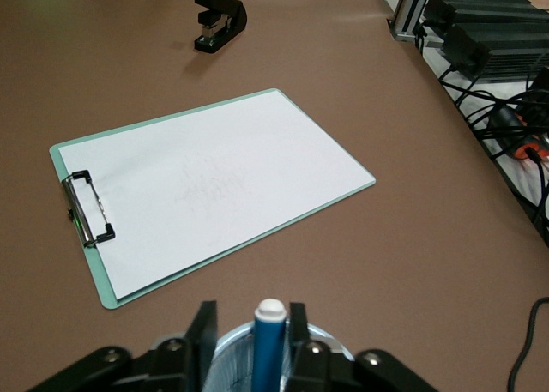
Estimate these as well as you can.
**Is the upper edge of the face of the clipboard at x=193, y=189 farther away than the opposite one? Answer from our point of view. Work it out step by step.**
Normal (right, down, forward): (0.11, -0.67, -0.74)
Result: yes

